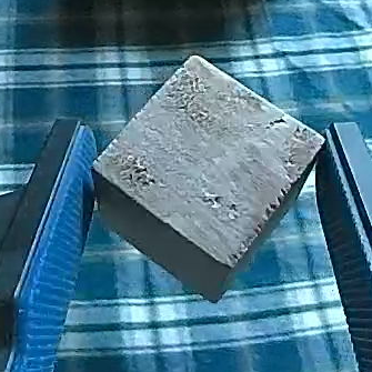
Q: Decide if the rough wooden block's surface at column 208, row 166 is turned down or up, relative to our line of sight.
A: Up
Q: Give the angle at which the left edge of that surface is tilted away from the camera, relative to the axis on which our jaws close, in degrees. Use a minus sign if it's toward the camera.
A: -1
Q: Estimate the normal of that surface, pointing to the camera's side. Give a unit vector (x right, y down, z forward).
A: (0.02, -0.37, -0.93)
